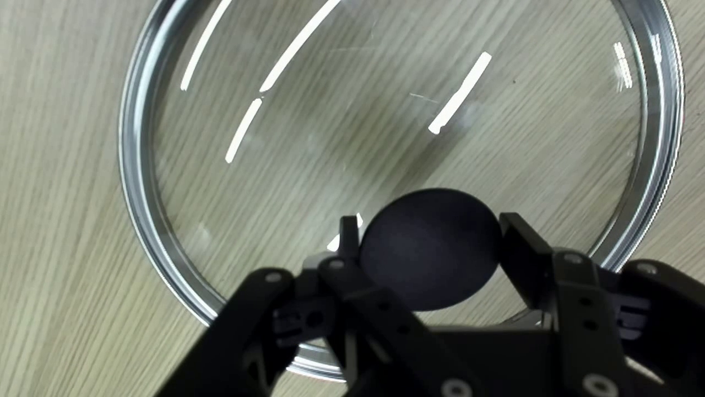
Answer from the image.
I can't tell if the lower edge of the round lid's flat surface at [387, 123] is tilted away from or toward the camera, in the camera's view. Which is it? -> Away from the camera
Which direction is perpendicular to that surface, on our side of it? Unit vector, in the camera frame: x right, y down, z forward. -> x=0.07, y=0.47, z=-0.88
